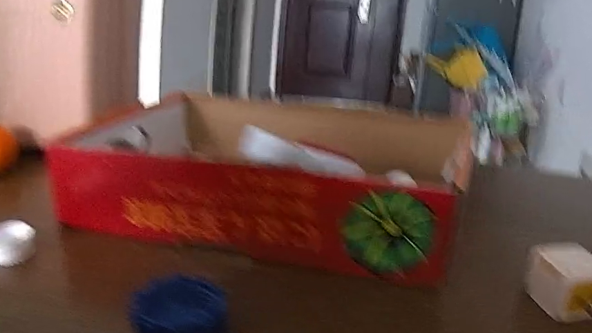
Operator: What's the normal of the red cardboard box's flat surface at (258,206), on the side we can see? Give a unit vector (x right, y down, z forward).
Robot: [-0.33, 0.33, -0.88]
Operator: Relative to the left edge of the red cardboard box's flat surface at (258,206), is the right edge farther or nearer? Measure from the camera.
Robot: nearer
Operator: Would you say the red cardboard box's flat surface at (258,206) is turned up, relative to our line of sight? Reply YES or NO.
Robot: NO
